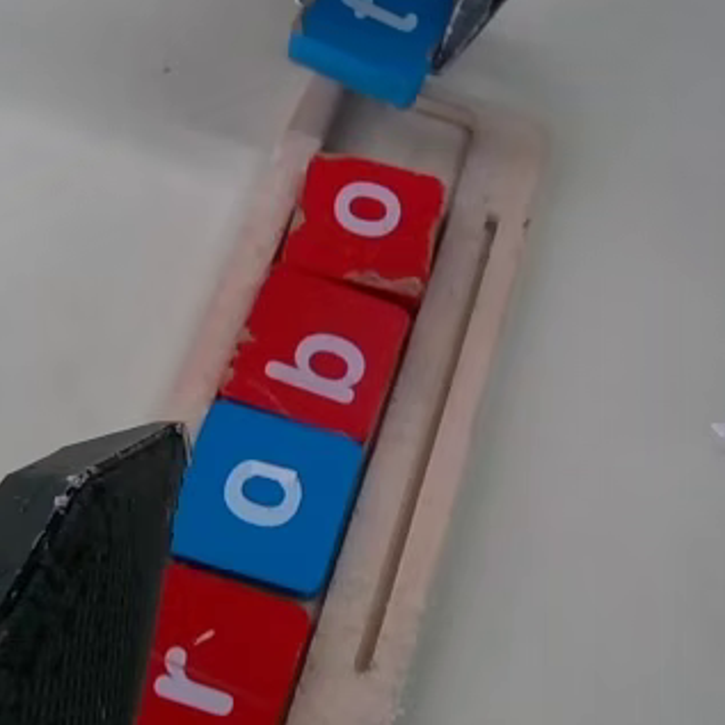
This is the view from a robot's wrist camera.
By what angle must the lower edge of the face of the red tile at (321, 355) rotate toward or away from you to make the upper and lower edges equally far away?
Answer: turn it away from me by 24°
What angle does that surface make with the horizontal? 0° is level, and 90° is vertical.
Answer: 1°
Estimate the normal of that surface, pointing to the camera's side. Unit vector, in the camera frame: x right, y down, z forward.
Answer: x=0.12, y=-0.40, z=-0.91
